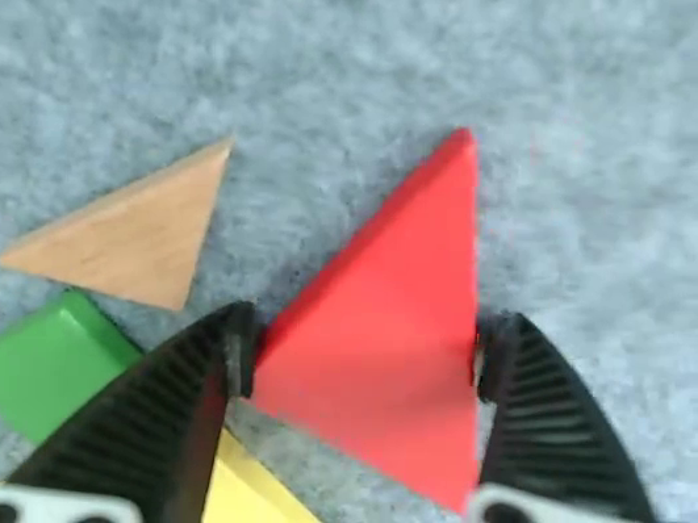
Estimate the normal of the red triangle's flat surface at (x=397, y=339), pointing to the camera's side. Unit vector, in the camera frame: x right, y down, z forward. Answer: [0.10, 0.60, -0.79]
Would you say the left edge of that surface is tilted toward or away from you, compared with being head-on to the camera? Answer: toward
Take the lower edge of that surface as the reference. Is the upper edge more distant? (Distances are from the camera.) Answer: no
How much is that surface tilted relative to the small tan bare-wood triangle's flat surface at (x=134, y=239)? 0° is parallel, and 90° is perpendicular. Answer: 5 degrees
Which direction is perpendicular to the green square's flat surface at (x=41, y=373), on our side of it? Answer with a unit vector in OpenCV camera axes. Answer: [0.00, 0.55, -0.84]
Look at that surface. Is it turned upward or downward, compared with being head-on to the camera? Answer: down
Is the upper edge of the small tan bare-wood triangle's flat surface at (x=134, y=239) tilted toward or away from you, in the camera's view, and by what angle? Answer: toward by 31 degrees
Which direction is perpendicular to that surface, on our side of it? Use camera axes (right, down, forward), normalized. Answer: [0.08, 0.53, -0.85]
